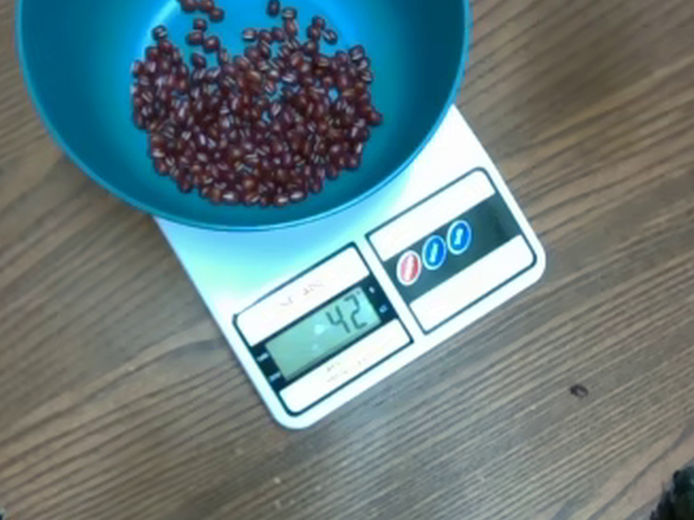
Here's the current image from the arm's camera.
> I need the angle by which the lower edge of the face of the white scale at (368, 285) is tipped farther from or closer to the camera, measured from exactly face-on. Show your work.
Normal (right, down, forward): (0.14, -0.07, -0.99)
Result: Closer to the camera by 2°.
